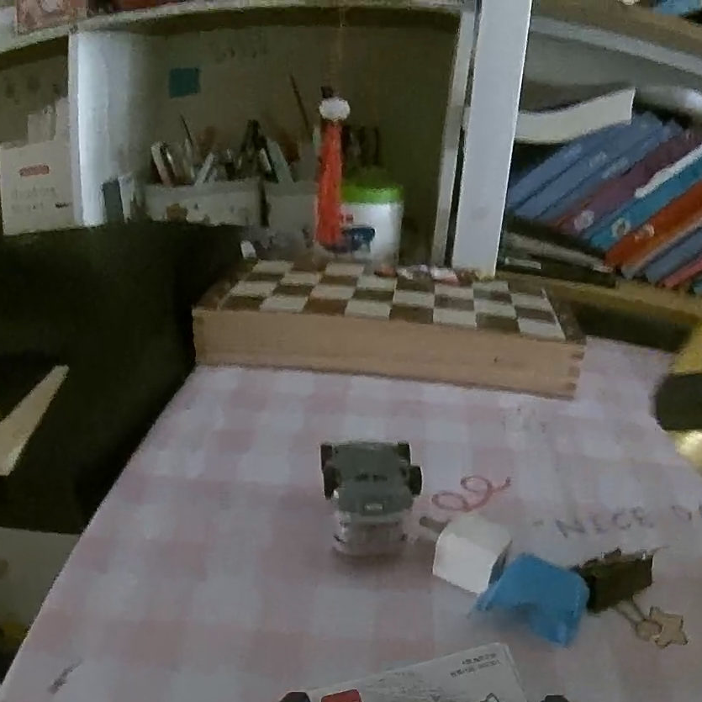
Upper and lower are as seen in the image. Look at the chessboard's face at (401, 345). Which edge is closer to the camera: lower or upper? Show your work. Normal (right, down, forward): [-0.13, 0.30, -0.95]
Result: The upper edge.
